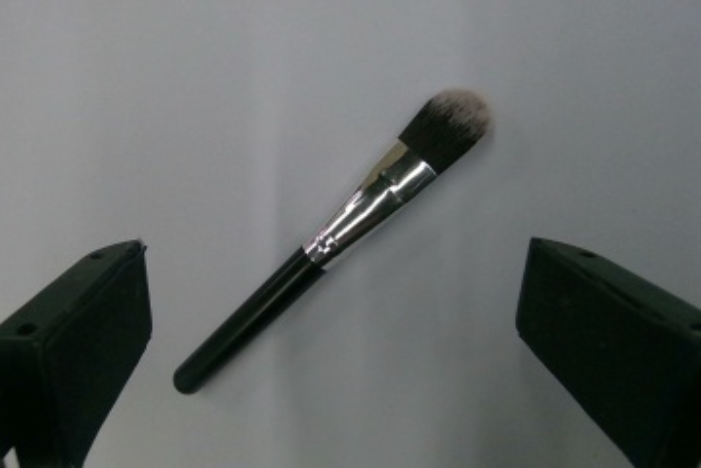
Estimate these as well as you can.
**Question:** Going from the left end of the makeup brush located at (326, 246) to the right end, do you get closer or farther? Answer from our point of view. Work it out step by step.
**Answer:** Ends: right (482, 99); left (176, 387)
Axis, left to right (right, down, forward): x=0.72, y=-0.67, z=-0.18
Result: Closer

